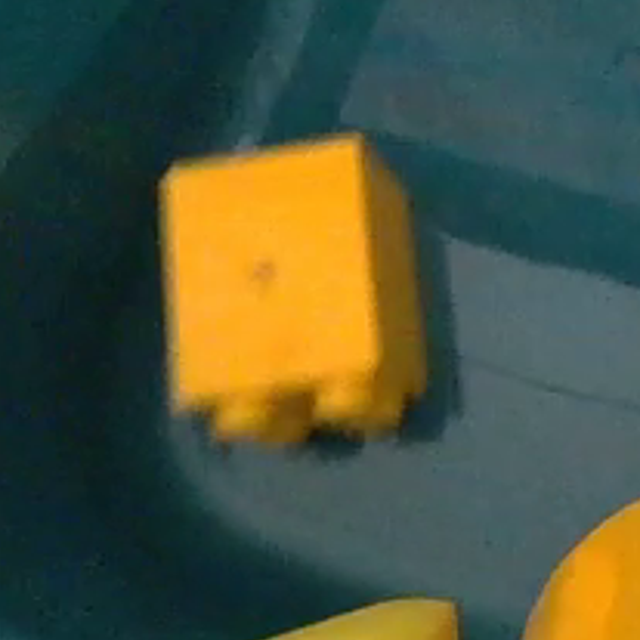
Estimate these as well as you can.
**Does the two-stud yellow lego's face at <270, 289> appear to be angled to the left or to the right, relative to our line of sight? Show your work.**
Normal (right, down, forward): [-0.29, -0.18, -0.94]
Result: To the left

